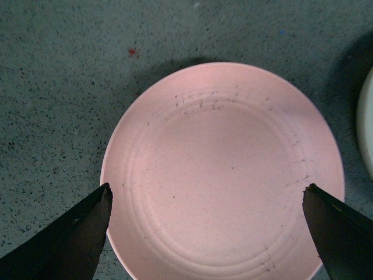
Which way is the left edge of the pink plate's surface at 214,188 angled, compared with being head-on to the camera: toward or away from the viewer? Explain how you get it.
Normal (right, down, forward): x=0.12, y=-0.14, z=-0.98
Result: Toward the viewer

